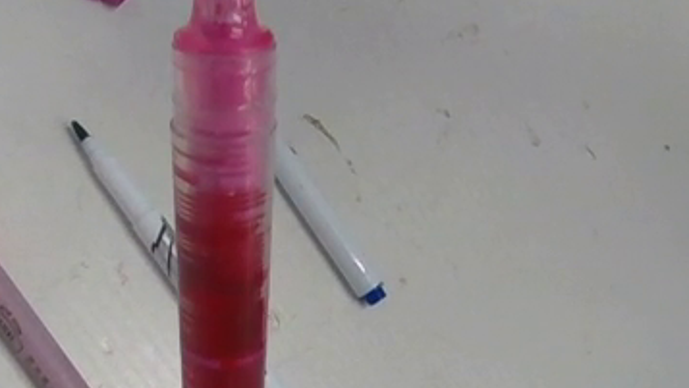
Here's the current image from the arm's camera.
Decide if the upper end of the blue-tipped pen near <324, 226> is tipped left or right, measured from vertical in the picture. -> left
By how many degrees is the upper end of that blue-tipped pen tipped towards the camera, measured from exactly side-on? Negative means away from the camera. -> -3
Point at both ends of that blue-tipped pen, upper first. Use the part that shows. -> <273, 147> and <374, 304>
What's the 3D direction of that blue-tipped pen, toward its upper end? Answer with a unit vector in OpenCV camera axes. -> (-0.55, -0.83, 0.07)
